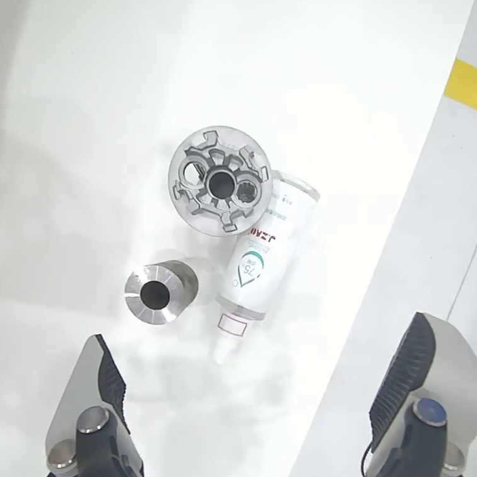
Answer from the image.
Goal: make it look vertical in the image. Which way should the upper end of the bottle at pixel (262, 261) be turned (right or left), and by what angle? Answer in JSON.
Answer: {"turn": "left", "degrees": 28}
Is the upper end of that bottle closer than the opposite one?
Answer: yes
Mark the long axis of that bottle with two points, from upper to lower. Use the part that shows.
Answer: (304, 181) and (221, 339)
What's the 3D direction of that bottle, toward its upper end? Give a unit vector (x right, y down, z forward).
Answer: [0.44, -0.88, -0.16]
